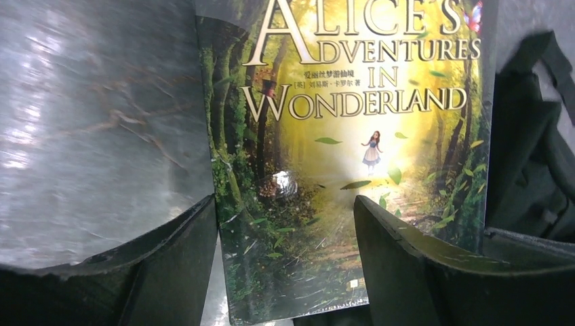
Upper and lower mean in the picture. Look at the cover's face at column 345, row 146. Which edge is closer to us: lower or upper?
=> Upper
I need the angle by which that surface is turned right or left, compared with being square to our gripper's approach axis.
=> Right by 14 degrees
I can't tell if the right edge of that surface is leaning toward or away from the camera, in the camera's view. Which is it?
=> Away
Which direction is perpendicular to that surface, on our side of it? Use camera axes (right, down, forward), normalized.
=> (0.18, 0.18, -0.97)
